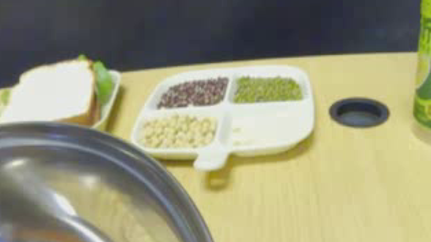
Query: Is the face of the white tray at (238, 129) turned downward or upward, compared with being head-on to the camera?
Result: up
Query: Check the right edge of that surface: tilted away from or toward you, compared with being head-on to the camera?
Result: toward
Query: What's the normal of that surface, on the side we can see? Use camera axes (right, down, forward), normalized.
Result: x=-0.16, y=-0.85, z=-0.51
